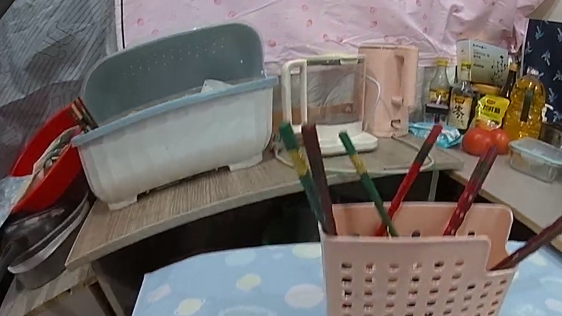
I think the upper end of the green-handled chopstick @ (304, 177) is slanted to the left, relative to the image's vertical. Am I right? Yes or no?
yes

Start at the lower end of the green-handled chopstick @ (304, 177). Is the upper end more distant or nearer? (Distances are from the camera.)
nearer

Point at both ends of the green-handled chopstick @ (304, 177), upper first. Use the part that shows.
(283, 121) and (326, 233)

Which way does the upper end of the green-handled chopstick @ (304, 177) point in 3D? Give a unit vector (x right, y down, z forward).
[-0.35, -0.83, -0.43]

